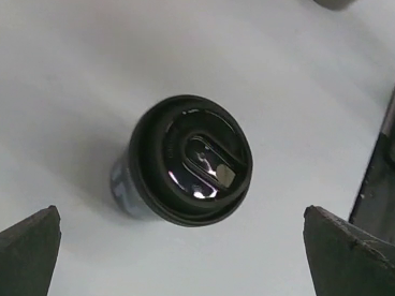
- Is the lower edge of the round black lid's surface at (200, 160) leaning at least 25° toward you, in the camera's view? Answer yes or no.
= no
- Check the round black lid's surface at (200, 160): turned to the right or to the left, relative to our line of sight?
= right
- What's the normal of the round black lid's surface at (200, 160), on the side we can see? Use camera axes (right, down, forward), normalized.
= x=0.46, y=-0.27, z=-0.85
